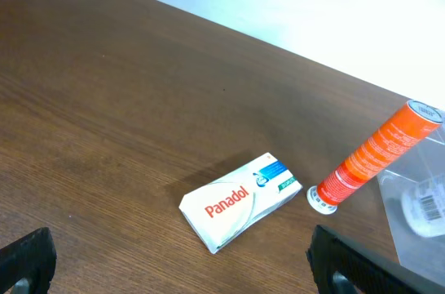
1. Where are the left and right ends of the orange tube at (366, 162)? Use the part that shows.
(312, 206) and (433, 108)
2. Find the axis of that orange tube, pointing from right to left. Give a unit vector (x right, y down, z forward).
(-0.33, 0.64, 0.70)
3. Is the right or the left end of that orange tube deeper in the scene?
Left
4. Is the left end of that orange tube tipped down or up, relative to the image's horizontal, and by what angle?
Down by 39 degrees
